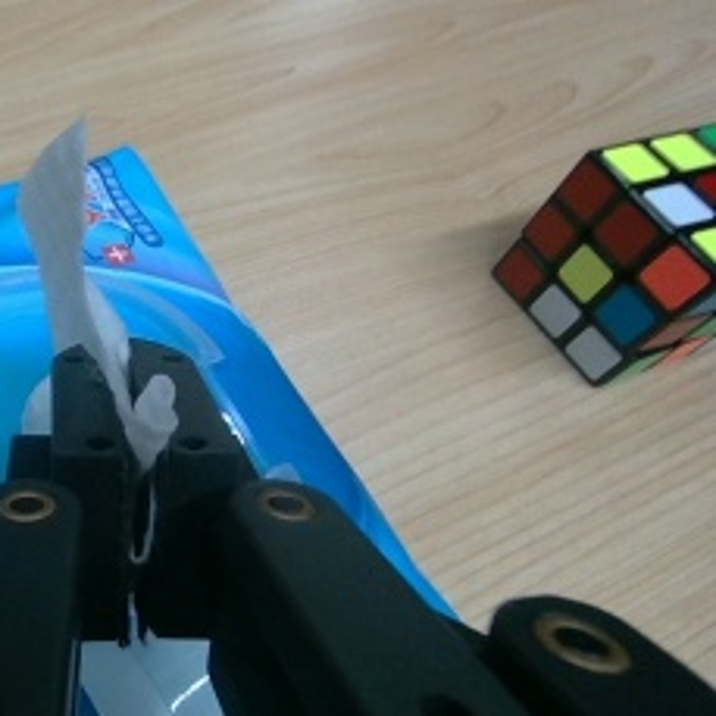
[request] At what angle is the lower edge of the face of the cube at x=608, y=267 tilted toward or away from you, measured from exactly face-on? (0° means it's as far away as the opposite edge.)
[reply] away from me by 13°
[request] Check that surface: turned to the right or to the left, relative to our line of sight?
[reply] to the left
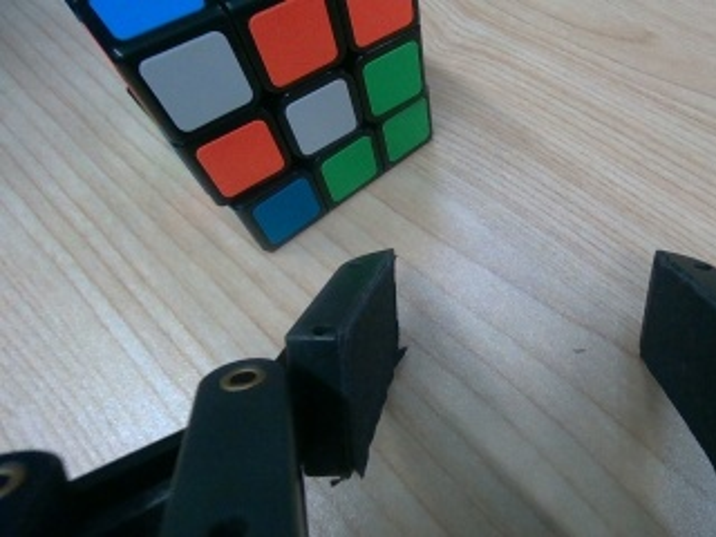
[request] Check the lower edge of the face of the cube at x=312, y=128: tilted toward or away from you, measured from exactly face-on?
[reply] away from me
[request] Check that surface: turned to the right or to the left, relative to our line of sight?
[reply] to the right
